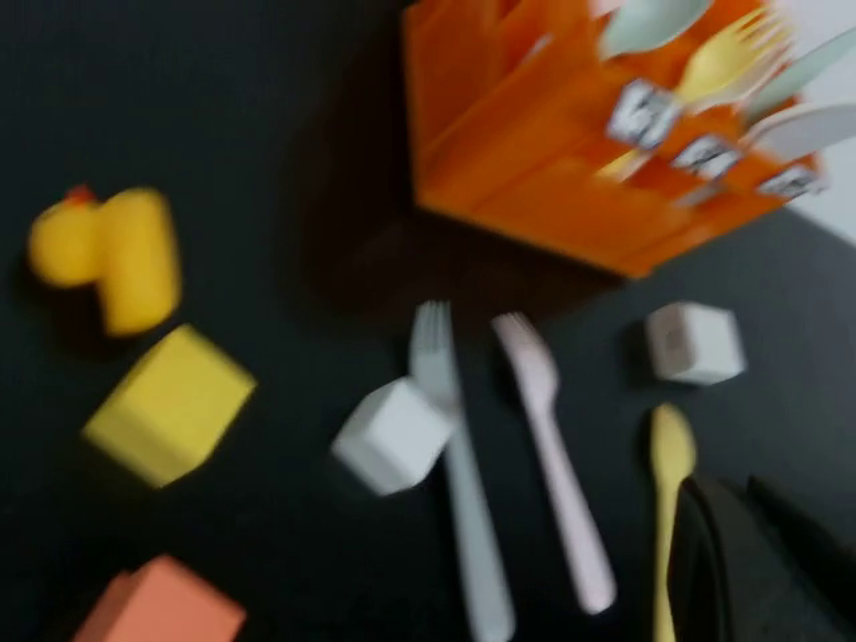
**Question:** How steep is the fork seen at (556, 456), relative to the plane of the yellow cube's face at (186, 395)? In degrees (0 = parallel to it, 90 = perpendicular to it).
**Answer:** 2 degrees

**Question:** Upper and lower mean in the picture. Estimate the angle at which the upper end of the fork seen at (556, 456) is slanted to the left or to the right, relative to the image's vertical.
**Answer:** to the left by 15 degrees

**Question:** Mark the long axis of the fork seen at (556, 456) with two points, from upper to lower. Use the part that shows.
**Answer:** (517, 311) and (598, 613)

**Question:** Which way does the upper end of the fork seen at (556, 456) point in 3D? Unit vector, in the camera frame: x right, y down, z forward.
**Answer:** [-0.23, -0.94, 0.24]

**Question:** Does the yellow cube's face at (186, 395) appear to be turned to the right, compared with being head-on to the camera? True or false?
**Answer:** true

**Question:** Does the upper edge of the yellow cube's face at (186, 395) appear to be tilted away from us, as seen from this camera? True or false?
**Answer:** true

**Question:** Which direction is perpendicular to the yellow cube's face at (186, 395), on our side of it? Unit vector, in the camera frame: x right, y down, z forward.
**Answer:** [0.61, -0.37, -0.71]

